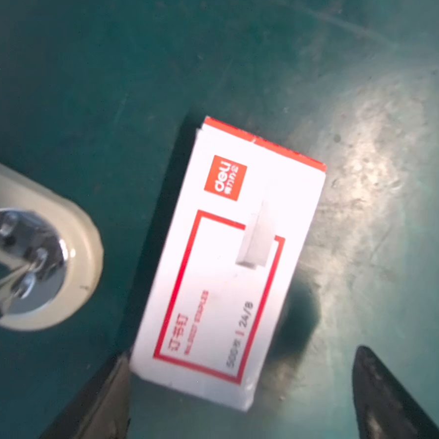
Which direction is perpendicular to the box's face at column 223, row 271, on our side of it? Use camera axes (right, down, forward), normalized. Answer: x=0.03, y=0.21, z=-0.98
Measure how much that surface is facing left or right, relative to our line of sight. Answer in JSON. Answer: {"direction": "right", "degrees": 2}
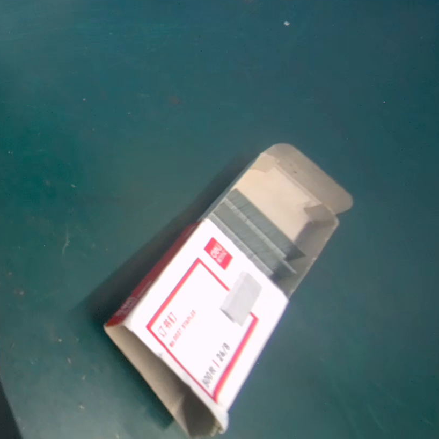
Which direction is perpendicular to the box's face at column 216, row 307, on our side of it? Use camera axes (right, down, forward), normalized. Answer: x=0.67, y=-0.47, z=-0.58
